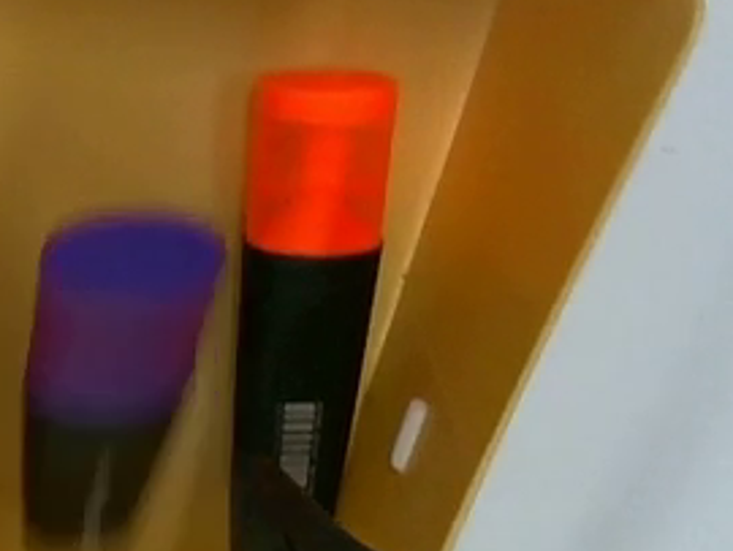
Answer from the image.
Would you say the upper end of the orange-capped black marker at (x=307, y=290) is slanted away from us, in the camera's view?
no

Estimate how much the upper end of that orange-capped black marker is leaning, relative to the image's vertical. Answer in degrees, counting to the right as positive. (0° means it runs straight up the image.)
5

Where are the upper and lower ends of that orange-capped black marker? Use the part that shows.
(x=326, y=69) and (x=288, y=506)

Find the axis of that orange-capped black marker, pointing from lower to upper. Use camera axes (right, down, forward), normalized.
x=0.10, y=-0.90, z=-0.43

